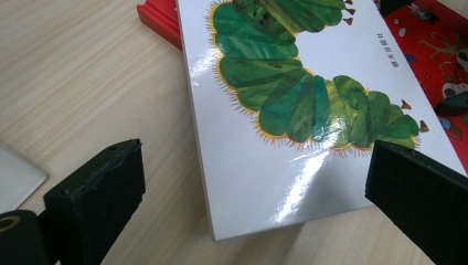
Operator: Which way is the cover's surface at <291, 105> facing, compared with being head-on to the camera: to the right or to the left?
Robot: right
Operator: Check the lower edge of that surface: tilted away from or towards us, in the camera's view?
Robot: towards
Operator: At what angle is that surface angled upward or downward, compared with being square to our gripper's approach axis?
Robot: up by 40 degrees
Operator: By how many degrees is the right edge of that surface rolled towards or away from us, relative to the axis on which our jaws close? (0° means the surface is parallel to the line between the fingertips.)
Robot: away by 8 degrees
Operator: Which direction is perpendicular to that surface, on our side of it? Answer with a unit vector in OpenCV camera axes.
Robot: x=0.13, y=-0.38, z=-0.91
